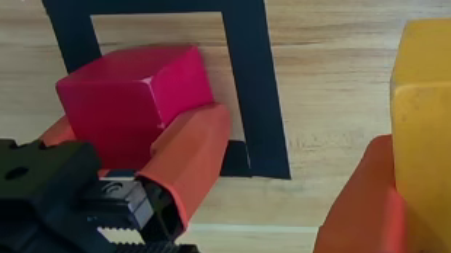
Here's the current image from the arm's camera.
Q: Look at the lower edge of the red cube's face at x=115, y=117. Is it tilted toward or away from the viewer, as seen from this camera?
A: away from the viewer
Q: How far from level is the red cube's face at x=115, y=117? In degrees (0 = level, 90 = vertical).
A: 3°
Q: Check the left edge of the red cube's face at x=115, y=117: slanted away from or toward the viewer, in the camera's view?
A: away from the viewer
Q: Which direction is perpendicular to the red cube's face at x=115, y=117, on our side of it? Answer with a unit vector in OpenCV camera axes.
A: [-0.41, 0.45, -0.79]
